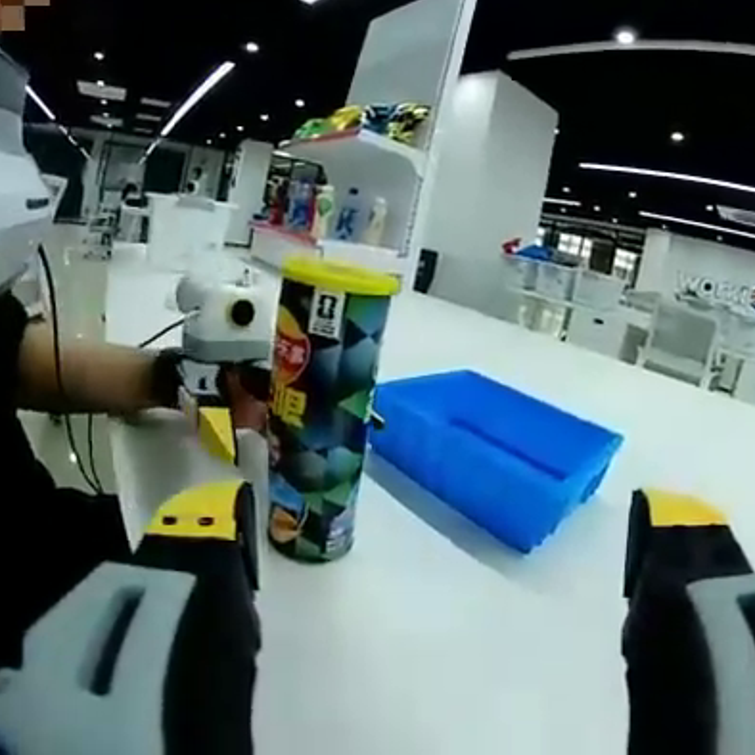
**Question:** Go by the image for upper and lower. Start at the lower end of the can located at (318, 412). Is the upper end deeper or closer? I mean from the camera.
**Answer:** Closer

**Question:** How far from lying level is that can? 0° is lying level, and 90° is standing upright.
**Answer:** 88 deg

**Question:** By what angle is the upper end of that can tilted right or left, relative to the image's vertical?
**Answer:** 7 deg right

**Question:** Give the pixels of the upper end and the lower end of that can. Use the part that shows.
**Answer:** (342, 263) and (304, 560)

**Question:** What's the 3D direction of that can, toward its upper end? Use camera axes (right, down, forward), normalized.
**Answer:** [0.18, -0.91, -0.38]

